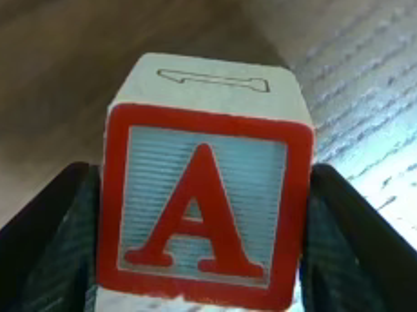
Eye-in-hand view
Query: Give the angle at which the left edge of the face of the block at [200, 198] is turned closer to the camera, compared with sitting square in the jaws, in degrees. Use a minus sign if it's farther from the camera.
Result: -2
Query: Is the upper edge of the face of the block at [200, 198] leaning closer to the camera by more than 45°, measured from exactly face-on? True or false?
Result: false
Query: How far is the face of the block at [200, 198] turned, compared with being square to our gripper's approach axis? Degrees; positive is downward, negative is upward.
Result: -25
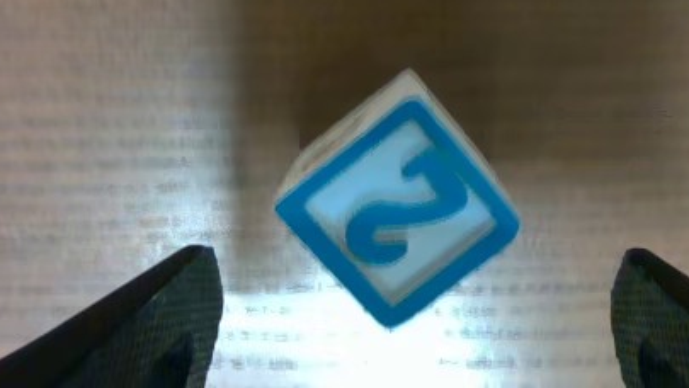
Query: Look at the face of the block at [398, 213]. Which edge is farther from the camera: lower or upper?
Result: the lower edge
